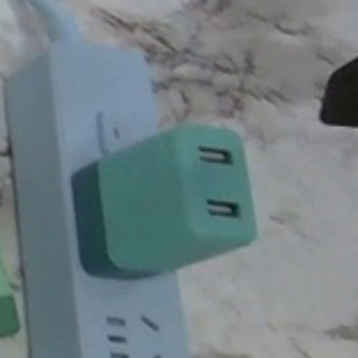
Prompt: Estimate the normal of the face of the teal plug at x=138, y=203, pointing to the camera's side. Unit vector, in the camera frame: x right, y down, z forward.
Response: [-0.70, -0.13, -0.71]

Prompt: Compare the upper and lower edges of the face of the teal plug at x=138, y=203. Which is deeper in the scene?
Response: the upper edge

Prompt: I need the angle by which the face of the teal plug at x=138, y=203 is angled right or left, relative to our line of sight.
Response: 46° left

